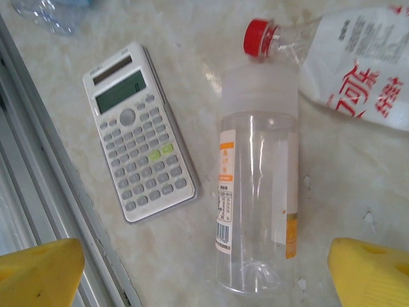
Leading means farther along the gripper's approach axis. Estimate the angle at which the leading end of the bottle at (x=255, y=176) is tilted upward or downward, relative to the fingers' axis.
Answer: Upward by 55°.
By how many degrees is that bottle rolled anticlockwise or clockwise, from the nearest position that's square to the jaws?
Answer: Clockwise by 3°.
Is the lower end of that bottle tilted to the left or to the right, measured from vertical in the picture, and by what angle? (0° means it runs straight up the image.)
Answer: 0°.
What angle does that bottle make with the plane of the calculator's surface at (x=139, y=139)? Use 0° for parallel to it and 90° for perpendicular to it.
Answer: 3°.
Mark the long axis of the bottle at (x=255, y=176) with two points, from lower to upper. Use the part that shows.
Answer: (x=255, y=297) and (x=255, y=63)
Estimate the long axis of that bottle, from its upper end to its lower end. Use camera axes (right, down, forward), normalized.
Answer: [-0.03, 0.99, -0.16]
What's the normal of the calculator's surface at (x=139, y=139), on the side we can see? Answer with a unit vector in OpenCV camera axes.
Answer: [-0.32, -0.11, -0.94]
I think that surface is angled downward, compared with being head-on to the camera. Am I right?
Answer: Nope.
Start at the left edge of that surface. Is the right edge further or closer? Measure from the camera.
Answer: Closer.
